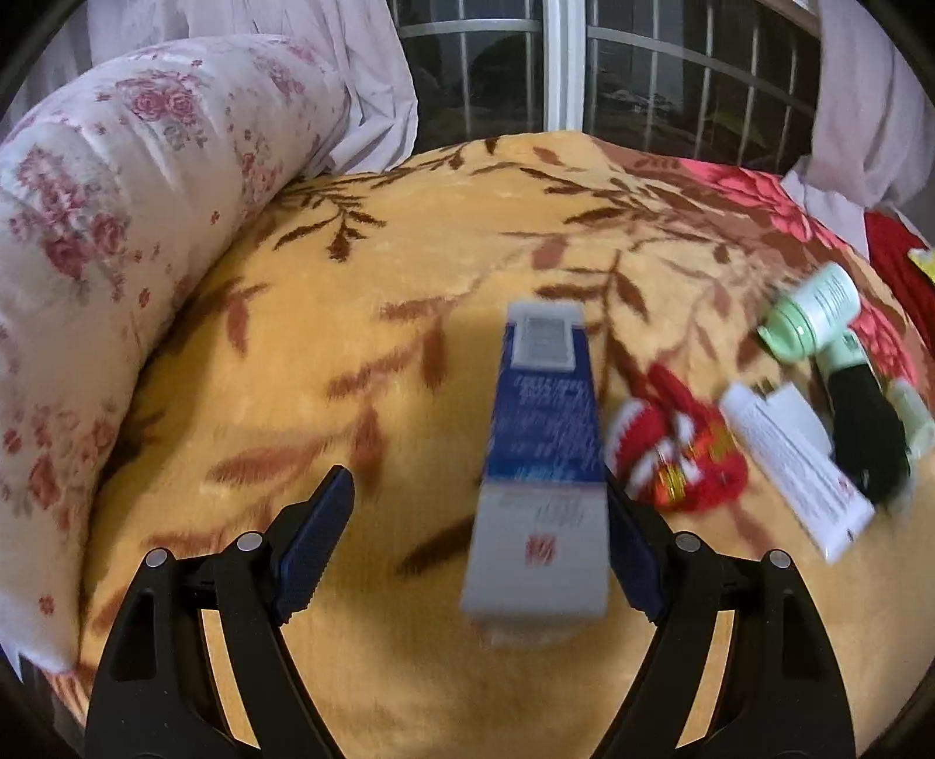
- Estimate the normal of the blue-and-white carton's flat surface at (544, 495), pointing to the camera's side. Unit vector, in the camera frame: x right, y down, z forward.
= [-0.02, -0.70, -0.72]
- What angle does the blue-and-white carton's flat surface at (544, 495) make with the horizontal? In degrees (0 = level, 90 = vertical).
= 5 degrees.
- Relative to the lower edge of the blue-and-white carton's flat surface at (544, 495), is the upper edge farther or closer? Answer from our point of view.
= Farther.
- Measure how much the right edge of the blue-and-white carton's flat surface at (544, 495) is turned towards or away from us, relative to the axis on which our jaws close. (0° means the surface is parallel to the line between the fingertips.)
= 1 degree towards.
